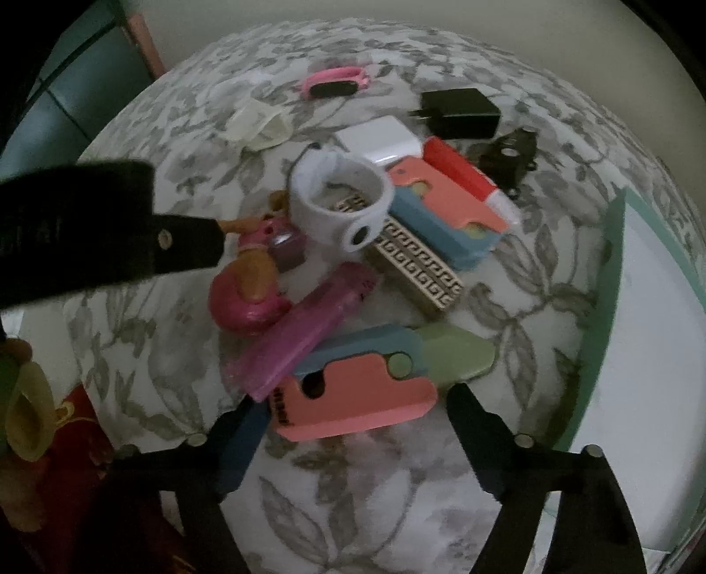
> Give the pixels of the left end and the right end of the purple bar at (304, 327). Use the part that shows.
(240, 388) and (369, 267)
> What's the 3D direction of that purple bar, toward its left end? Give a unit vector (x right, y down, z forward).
[-0.64, 0.59, -0.50]
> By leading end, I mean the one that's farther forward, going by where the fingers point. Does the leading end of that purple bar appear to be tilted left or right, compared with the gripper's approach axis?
right
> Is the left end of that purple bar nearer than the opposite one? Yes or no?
yes
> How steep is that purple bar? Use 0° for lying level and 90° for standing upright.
18 degrees
